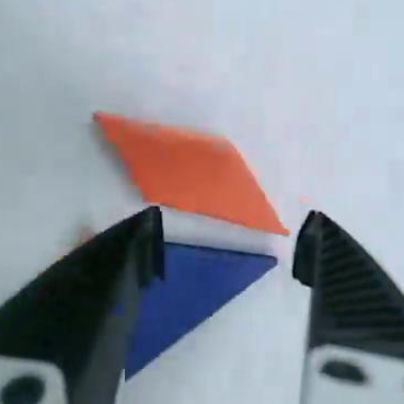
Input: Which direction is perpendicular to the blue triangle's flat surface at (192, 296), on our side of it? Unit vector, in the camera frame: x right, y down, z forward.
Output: x=0.09, y=0.25, z=-0.96
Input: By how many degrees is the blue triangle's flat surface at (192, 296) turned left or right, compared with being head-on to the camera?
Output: Right by 4 degrees
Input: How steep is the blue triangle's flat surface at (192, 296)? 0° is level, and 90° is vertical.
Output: 5 degrees
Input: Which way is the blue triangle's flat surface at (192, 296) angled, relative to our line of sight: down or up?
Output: Down
